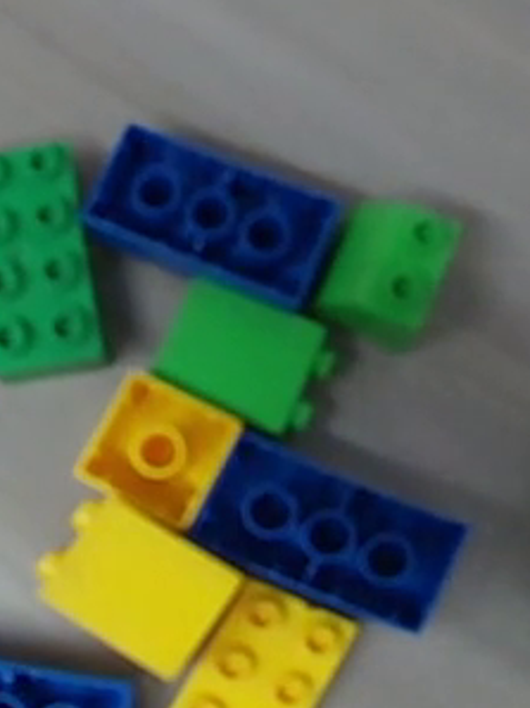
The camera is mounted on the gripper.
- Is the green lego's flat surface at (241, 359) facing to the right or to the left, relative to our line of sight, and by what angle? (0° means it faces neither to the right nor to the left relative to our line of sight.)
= 2 deg to the left
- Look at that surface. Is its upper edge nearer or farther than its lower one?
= farther
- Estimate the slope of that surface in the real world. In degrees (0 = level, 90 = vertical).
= 0 deg
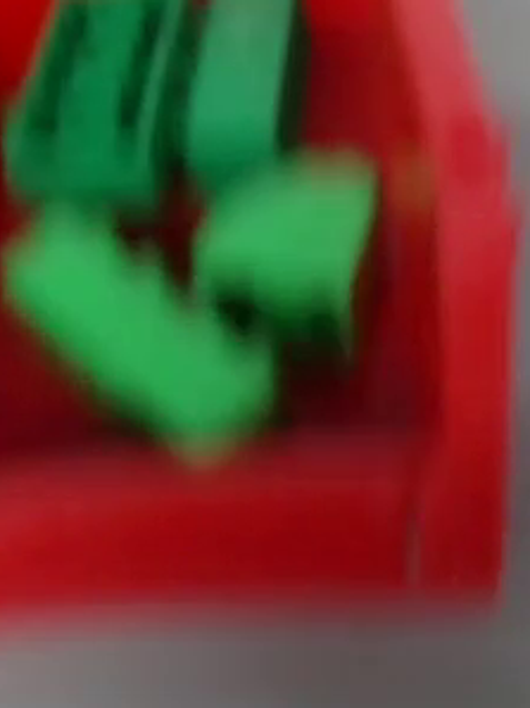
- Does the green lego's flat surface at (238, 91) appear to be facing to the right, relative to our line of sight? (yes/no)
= no
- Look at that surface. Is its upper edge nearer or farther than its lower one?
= farther
